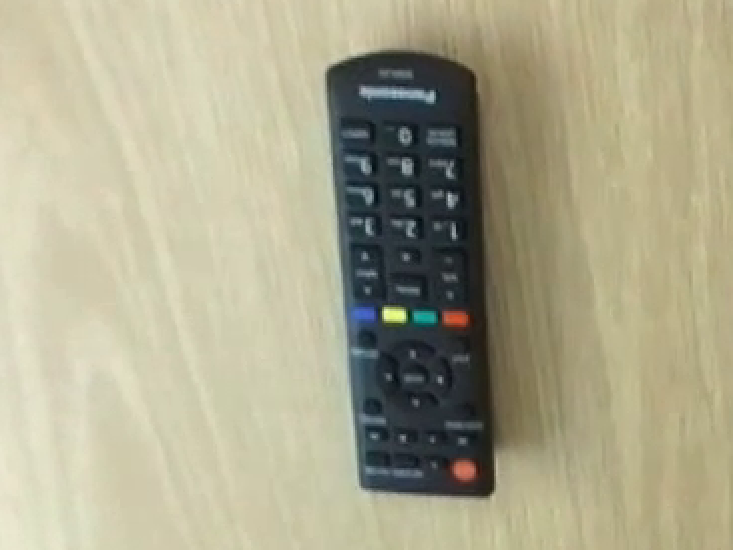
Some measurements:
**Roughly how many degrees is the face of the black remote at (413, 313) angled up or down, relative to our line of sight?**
19 degrees down

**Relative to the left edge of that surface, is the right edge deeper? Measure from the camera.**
no

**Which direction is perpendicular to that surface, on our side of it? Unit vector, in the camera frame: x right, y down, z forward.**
(-0.31, 0.29, -0.91)

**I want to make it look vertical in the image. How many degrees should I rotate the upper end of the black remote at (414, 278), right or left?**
turn it 3 degrees right

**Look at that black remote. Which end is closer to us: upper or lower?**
upper

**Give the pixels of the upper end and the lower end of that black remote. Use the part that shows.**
(403, 52) and (426, 500)

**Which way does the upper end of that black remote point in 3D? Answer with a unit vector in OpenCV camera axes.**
(-0.05, -0.96, -0.29)

